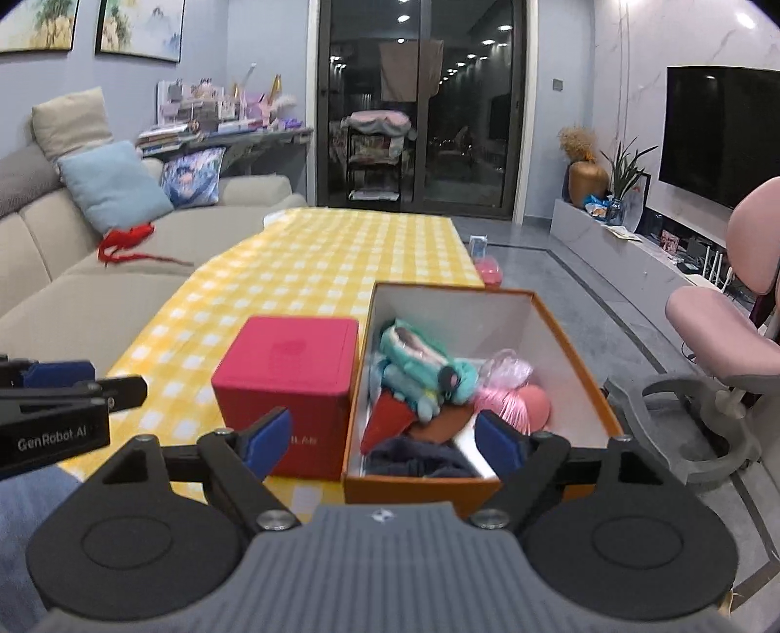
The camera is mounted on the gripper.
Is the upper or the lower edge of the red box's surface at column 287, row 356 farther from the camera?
Upper
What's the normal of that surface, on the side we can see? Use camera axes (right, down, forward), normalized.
[0.04, -0.87, -0.50]
